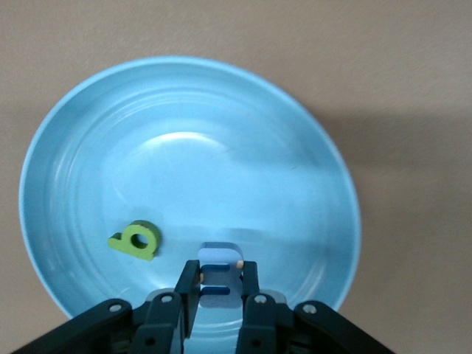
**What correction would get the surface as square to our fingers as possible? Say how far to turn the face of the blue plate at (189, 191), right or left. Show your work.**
Normal (right, down, forward): [-0.09, 0.26, -0.96]
Fingers: [0.01, -0.08, 1.00]
Result: turn it right by 5°

